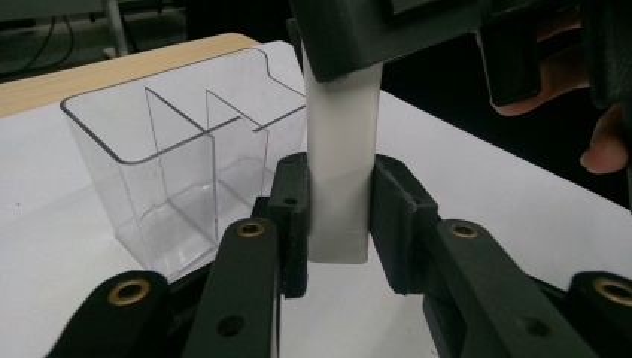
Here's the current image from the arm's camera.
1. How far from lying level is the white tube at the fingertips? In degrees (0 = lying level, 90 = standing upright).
63 degrees
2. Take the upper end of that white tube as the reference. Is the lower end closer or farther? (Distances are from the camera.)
Farther
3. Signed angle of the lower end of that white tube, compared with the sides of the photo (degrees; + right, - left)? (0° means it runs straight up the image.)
-2
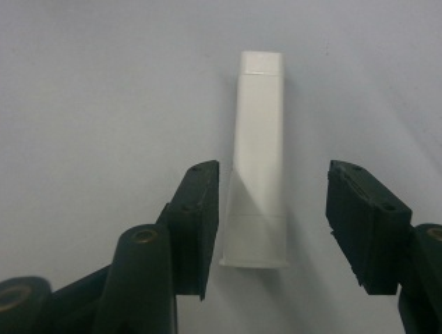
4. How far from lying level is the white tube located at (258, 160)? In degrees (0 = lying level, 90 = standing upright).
4 degrees
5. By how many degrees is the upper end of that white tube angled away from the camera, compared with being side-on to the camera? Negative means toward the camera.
20
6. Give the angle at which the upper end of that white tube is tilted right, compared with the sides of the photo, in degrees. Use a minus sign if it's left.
2
